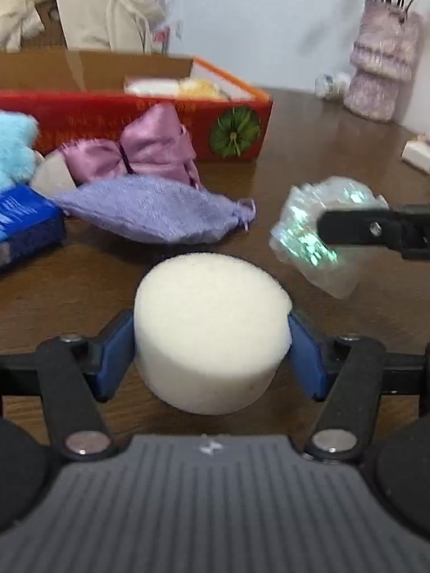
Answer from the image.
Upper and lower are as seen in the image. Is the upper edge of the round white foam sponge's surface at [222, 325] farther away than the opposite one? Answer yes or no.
yes
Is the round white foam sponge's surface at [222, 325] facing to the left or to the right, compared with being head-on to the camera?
right
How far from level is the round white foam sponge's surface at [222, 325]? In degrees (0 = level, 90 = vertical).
9°
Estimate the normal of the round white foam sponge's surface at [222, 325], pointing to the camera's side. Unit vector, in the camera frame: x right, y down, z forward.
[0.12, -0.67, -0.73]
